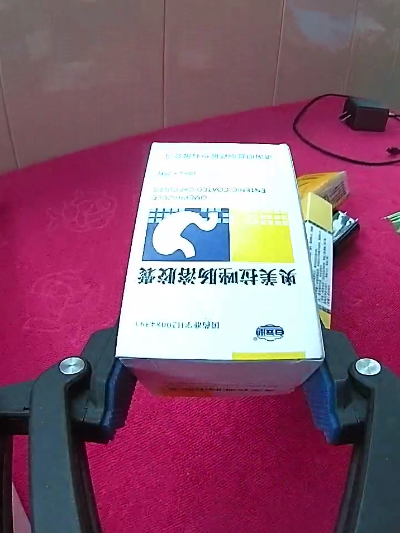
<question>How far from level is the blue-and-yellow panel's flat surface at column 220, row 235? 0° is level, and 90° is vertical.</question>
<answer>13 degrees</answer>
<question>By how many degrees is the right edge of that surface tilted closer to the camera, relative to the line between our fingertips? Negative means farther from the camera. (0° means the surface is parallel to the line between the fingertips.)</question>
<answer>0</answer>
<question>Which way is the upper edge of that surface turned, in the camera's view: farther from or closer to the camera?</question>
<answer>farther</answer>
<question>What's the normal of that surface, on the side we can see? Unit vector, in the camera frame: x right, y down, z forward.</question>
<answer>(-0.02, -0.50, -0.86)</answer>
